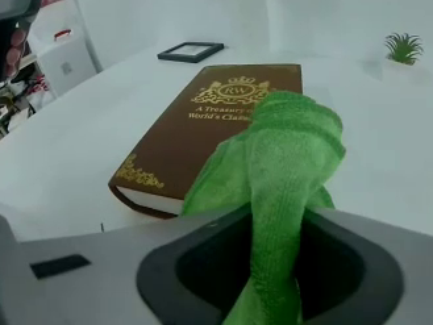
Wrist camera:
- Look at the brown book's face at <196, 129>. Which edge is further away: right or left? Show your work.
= Normal (right, down, forward): (-0.25, -0.63, -0.74)
Result: The left edge.
